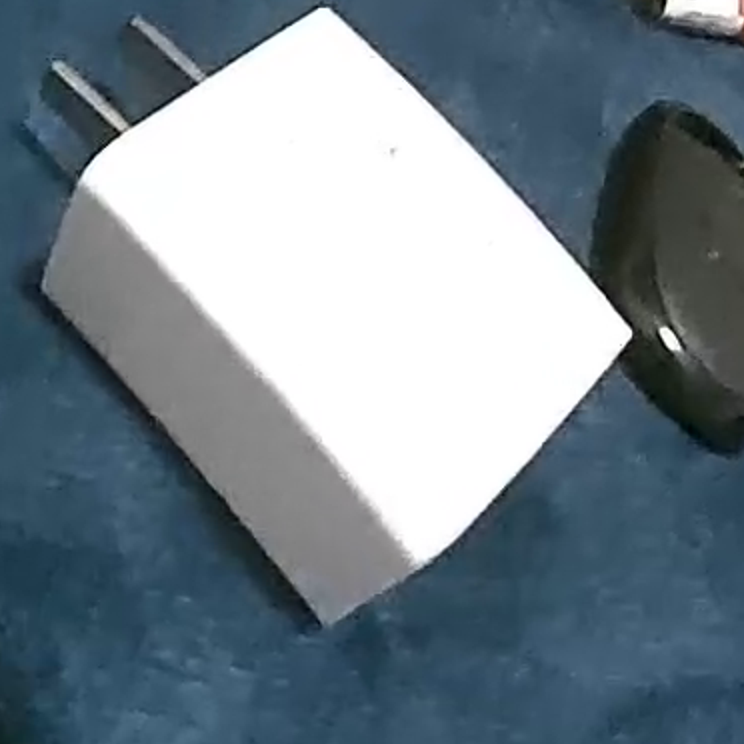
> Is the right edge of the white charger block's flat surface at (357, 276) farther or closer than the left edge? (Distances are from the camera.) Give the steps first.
Normal (right, down, forward): [0.44, -0.43, -0.78]
Result: Farther.
